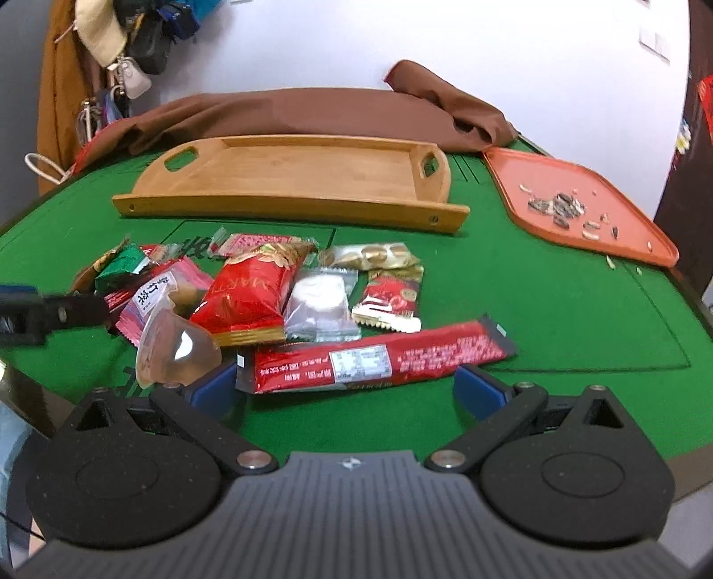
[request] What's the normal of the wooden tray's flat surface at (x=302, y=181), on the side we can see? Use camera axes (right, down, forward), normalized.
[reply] [0.04, -0.79, -0.61]
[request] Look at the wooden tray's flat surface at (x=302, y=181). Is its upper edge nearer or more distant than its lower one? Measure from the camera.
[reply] more distant
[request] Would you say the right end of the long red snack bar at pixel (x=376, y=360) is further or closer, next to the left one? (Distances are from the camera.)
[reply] further
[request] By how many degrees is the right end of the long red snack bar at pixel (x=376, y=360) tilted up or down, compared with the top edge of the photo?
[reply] 9° up
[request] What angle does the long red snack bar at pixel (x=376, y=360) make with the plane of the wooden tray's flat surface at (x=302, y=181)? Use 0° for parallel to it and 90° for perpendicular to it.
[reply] 3°
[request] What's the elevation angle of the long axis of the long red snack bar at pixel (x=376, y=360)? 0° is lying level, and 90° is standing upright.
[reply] 4°
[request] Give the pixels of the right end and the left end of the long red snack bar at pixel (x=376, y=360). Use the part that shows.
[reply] (x=514, y=335) and (x=236, y=376)
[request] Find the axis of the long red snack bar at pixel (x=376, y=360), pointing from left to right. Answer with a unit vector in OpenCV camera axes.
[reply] [0.96, -0.08, 0.27]
